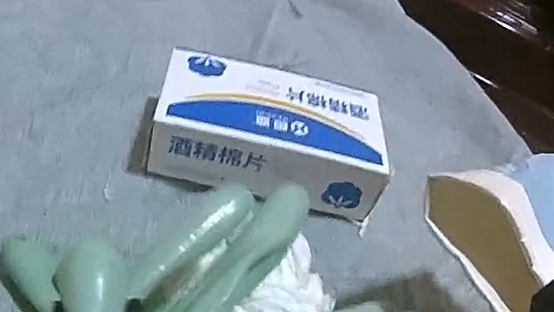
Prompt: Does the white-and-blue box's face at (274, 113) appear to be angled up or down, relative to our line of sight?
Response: Up.

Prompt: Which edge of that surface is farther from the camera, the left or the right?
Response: Right.

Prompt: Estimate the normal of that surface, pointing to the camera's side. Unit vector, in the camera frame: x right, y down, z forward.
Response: x=0.27, y=-0.69, z=-0.67

